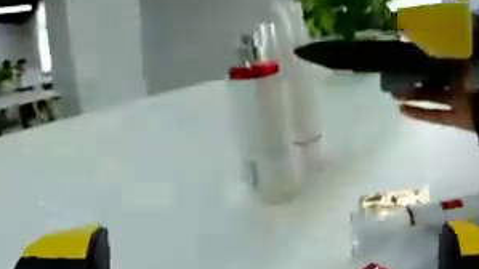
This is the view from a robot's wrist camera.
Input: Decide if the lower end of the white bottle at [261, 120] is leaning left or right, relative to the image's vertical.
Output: Right.
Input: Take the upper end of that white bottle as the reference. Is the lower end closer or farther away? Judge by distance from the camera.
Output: Farther away.
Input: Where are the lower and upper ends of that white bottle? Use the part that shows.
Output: [274, 203] and [248, 36]
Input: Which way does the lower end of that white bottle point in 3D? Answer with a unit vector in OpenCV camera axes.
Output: (0.16, 0.96, 0.23)
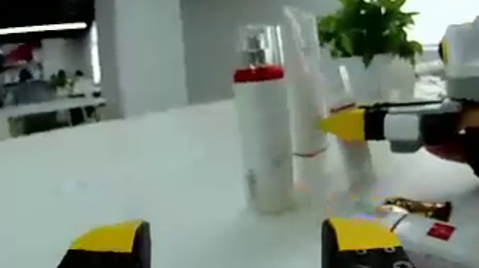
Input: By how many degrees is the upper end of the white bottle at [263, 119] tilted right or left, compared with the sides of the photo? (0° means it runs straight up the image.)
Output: 4° left.
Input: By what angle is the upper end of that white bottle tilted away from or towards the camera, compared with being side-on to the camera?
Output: 8° towards.
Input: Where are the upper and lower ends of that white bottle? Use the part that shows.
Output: [256, 25] and [268, 213]
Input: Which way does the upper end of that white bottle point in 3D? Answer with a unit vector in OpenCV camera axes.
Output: (-0.07, -0.98, -0.16)
